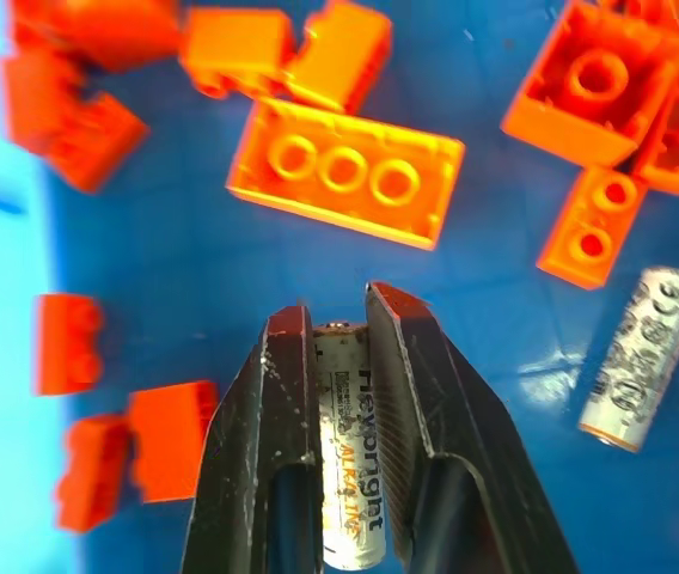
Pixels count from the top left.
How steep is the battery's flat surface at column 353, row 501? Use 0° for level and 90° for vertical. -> 14°.
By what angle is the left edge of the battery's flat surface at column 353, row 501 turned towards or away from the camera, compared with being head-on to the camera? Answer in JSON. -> {"direction": "towards", "degrees": 9}
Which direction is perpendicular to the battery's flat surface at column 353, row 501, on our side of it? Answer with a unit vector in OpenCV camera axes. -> [0.13, 0.00, -0.99]
